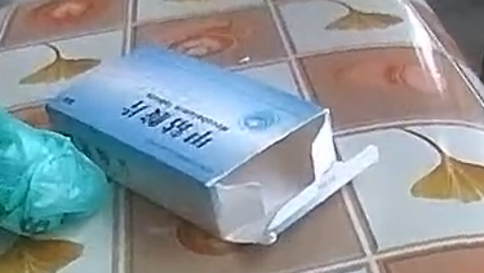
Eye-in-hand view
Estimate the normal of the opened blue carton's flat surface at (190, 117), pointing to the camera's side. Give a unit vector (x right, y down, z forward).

[-0.14, -0.84, -0.53]

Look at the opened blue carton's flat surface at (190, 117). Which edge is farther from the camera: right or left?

Left.

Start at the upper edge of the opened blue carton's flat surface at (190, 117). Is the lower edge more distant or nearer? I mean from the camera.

Nearer.

